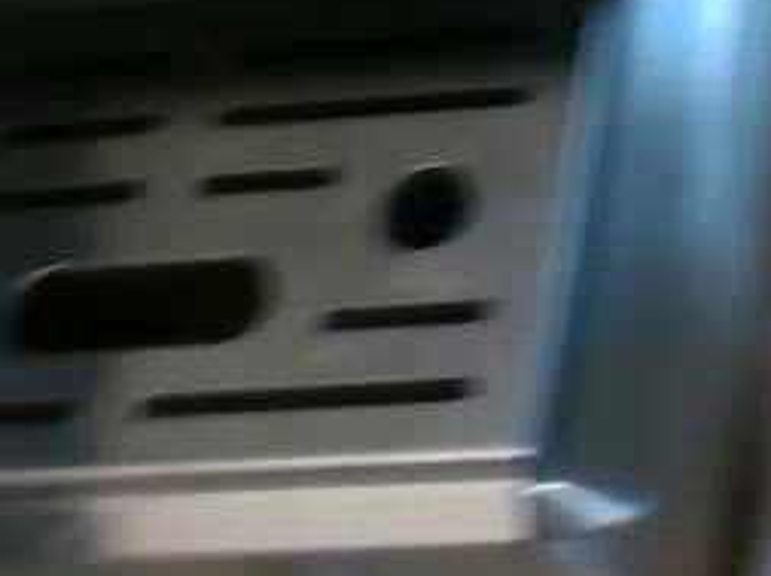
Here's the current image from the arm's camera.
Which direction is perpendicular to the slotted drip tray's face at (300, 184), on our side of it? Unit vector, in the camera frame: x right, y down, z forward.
x=-0.43, y=-0.46, z=-0.78
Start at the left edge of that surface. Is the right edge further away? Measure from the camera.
nope
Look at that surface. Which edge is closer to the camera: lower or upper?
the lower edge
